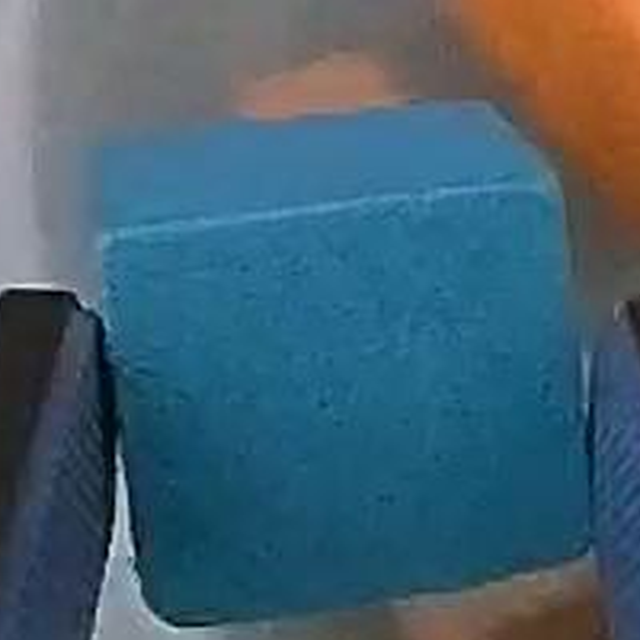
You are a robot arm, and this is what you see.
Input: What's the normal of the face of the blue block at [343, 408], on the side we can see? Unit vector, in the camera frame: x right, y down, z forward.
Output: [0.10, 0.32, -0.94]
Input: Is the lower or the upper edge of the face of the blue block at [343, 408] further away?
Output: lower
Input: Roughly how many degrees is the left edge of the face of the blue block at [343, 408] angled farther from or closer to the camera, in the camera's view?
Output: 7 degrees closer
